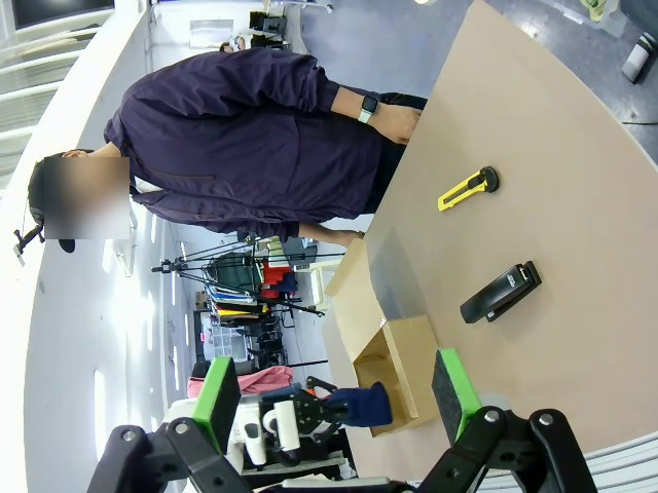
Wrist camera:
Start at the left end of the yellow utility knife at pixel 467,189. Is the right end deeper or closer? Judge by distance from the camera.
Closer

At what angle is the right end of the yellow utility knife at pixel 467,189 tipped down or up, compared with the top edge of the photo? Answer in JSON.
{"direction": "up", "degrees": 27}

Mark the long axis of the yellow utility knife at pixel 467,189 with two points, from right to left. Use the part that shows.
497,174 and 436,204

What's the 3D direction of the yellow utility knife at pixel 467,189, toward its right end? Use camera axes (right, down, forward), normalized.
(0.27, -0.17, -0.95)

